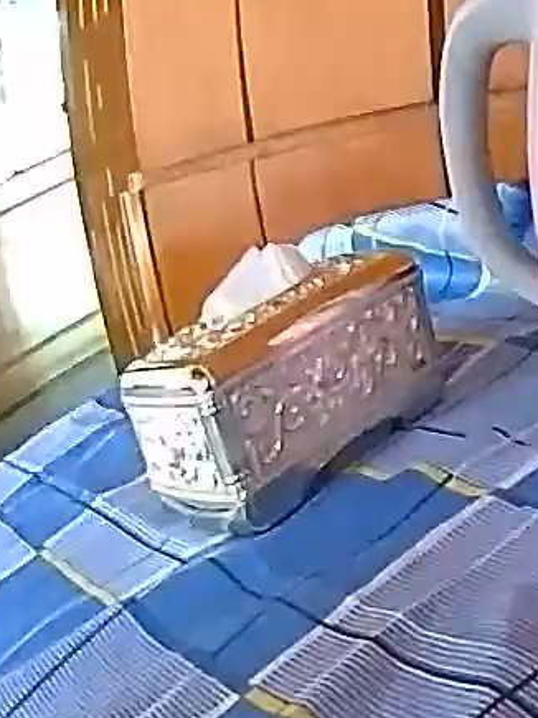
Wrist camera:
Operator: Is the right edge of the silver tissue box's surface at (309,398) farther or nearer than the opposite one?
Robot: farther
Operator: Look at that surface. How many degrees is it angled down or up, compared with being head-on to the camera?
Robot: 0 deg
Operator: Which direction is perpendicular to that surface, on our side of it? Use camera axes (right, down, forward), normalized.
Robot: x=0.50, y=-0.02, z=-0.87
